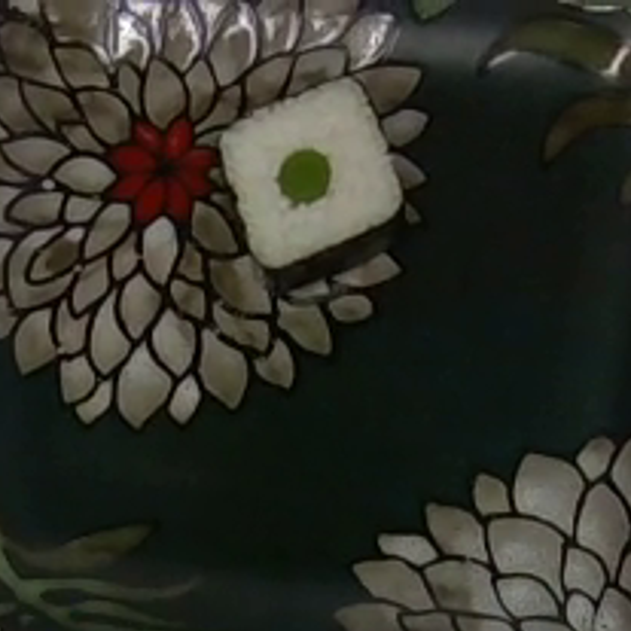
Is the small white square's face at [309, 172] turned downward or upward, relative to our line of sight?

Up

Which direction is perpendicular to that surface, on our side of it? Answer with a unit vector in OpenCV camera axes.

[-0.06, -0.27, -0.96]

